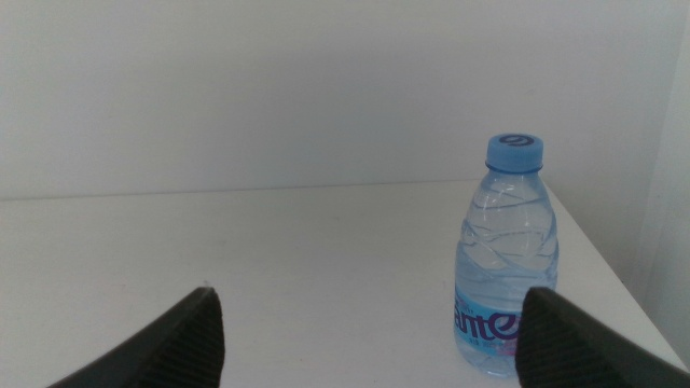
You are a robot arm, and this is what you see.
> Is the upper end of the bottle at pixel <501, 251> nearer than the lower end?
yep
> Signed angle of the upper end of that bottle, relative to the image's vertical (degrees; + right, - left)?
12
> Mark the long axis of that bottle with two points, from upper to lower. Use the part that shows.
<526, 134> and <476, 370>
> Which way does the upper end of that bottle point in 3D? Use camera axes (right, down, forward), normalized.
(0.08, -0.94, -0.33)
